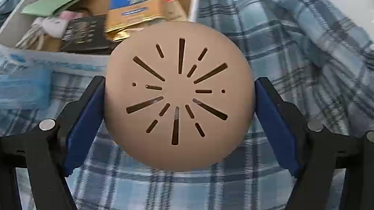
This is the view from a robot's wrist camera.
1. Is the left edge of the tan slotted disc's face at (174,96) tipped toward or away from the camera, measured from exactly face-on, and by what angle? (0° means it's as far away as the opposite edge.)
2 deg toward the camera
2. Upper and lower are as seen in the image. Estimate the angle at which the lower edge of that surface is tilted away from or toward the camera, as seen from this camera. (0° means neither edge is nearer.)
9 deg toward the camera
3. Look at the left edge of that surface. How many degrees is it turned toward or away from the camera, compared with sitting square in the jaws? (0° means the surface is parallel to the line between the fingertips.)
3 deg toward the camera
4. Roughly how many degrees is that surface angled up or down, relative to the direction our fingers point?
44 deg up
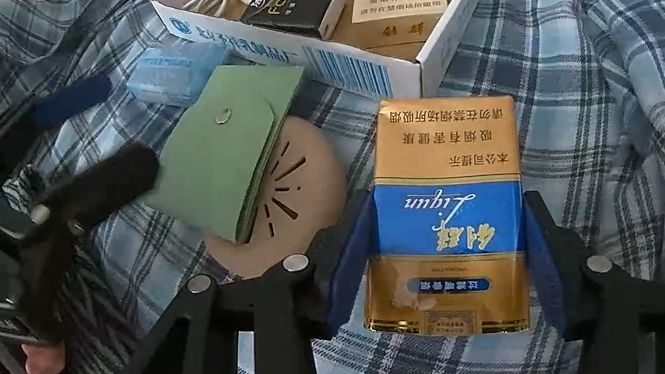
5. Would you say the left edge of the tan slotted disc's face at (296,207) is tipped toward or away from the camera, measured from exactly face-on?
away from the camera
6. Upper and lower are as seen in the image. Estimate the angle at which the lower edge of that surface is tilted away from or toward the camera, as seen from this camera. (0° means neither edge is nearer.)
21 deg toward the camera
